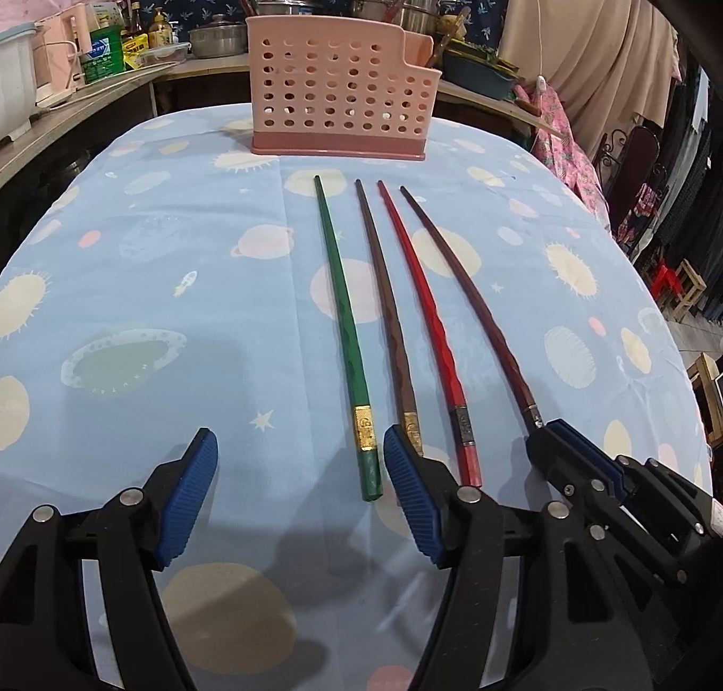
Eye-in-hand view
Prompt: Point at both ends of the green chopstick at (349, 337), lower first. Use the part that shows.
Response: (373, 501) and (315, 175)

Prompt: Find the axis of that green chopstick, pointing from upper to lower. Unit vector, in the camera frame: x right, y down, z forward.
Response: x=0.16, y=0.83, z=-0.53

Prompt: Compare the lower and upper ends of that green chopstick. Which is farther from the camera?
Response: The upper end.

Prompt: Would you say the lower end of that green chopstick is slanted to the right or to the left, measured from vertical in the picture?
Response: To the right.

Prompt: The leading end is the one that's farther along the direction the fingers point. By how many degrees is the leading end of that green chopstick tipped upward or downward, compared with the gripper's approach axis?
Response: 41 degrees upward.

